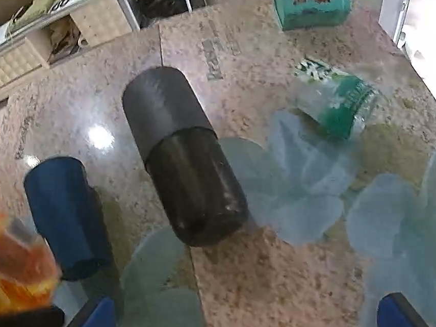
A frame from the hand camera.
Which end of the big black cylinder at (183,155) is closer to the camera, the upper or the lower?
Lower.
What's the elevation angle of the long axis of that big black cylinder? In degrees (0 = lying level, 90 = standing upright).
7°.
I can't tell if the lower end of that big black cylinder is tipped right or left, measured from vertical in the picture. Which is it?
Right.
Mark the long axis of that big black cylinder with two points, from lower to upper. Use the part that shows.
(219,243) and (149,68)
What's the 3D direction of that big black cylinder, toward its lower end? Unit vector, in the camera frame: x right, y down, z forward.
(0.38, 0.83, -0.41)
